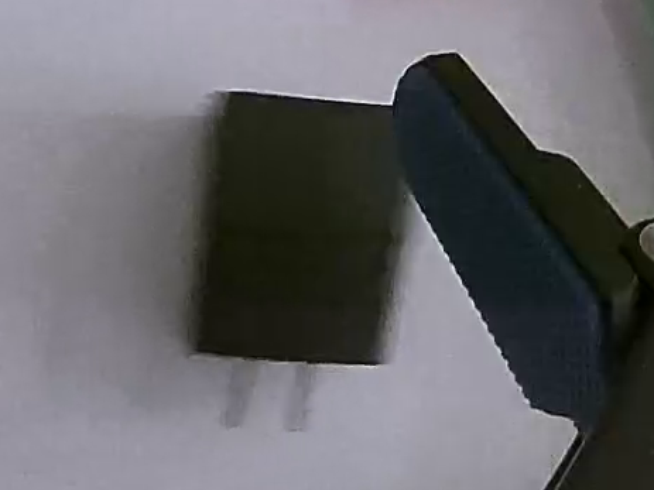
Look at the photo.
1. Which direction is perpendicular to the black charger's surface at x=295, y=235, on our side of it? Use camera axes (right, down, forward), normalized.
x=0.23, y=0.05, z=-0.97
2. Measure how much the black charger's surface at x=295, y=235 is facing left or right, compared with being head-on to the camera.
right by 11°
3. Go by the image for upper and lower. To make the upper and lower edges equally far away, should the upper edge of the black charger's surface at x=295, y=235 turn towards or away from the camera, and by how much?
turn it away from the camera by 2°
